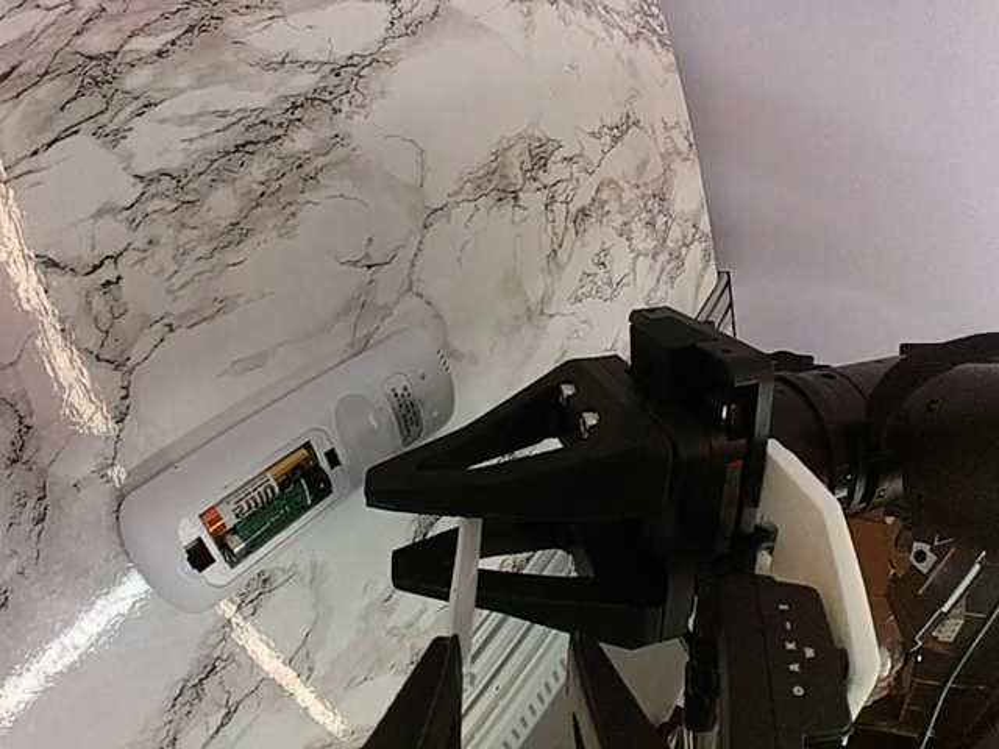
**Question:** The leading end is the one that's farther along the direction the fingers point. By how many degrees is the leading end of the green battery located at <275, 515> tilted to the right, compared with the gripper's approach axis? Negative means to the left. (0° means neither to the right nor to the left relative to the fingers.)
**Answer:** 35

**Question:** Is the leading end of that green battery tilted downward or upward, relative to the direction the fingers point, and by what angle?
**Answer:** Up by 10°

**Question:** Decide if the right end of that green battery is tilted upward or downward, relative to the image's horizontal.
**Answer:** Up

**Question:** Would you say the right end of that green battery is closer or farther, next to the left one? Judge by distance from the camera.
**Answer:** Farther

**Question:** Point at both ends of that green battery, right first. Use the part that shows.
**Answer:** <328, 475> and <223, 556>

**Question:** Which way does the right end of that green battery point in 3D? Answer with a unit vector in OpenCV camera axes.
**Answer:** [0.58, -0.46, 0.68]

